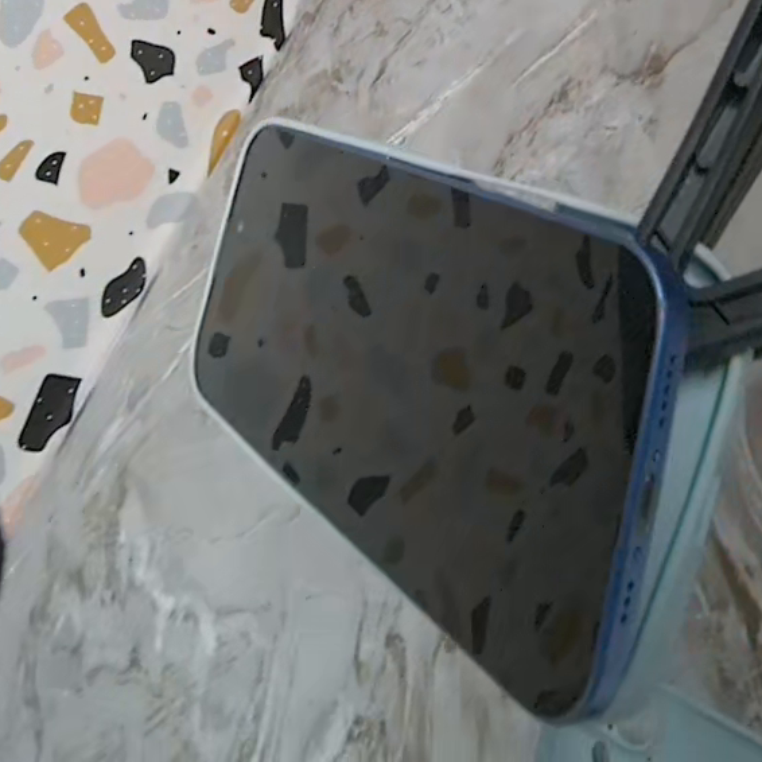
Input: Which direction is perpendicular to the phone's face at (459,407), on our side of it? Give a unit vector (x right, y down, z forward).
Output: [-0.73, -0.08, -0.68]
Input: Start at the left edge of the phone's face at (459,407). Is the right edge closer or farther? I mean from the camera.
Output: Closer
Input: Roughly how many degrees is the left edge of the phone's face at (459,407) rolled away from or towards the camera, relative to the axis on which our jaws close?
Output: 45° away from the camera
